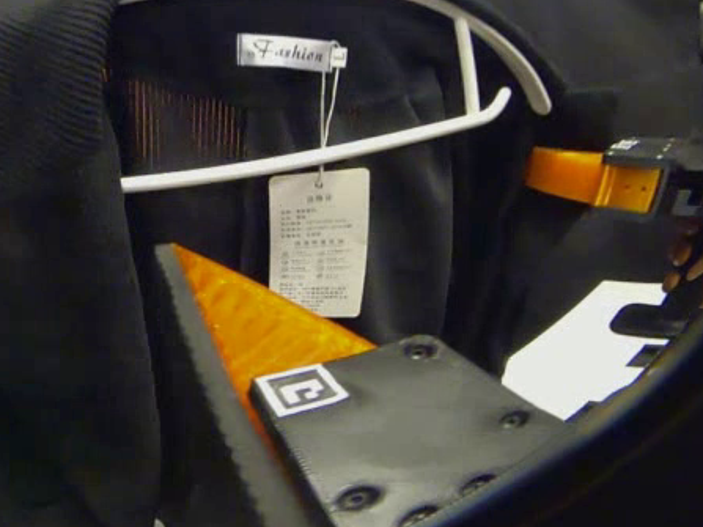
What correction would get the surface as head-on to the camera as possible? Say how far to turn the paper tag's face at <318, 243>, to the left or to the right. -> turn it to the left by 11 degrees
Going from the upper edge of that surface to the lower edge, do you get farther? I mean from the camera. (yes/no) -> yes
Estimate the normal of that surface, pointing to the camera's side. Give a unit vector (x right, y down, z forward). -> (0.25, 0.34, -0.91)
